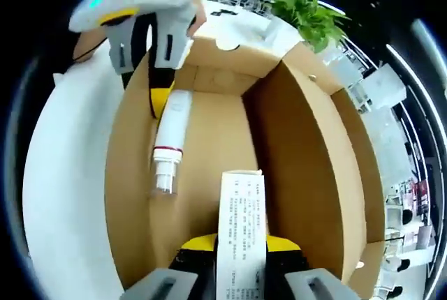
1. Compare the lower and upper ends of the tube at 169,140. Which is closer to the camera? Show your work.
Ends: upper 181,89; lower 163,193
Axis, lower to upper (right, down, forward): x=0.01, y=-0.92, z=0.40
Result: The lower end
